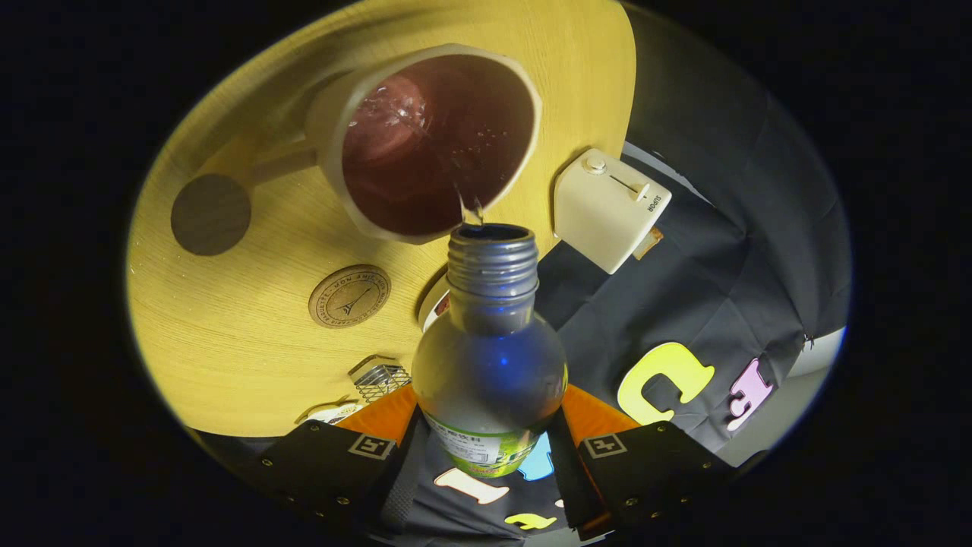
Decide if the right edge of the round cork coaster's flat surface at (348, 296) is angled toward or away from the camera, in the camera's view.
away
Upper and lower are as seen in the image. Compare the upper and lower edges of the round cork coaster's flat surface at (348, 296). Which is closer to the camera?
upper
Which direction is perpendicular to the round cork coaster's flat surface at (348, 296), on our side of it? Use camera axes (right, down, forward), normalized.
(0.71, 0.57, -0.42)
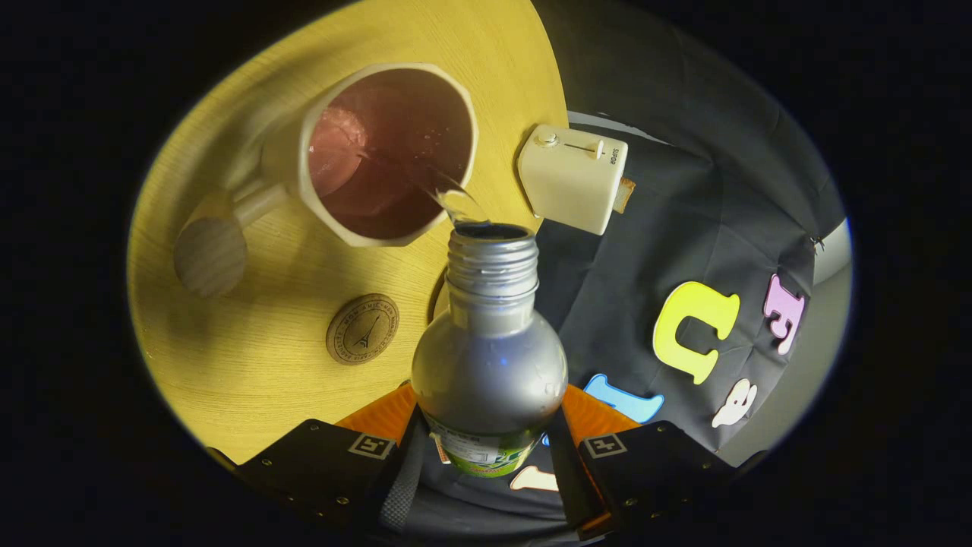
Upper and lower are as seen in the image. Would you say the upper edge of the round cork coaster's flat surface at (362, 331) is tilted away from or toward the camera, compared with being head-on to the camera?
toward
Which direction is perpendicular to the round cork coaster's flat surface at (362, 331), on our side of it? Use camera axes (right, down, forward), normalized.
(0.86, 0.30, -0.42)
